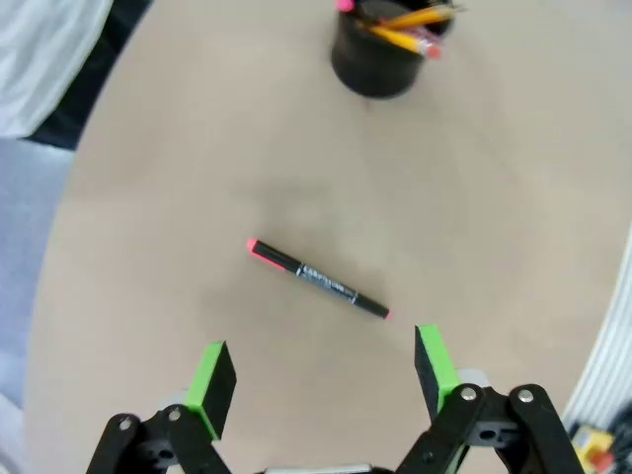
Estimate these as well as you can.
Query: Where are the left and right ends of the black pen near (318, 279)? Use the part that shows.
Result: (247, 242) and (389, 315)
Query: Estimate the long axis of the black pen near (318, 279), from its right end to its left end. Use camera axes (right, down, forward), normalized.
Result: [-0.89, -0.46, -0.01]
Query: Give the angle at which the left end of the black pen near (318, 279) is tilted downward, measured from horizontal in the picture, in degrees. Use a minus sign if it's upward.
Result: -27
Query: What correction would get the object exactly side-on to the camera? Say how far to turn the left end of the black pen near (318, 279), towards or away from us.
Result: Turn it 4 degrees away from us
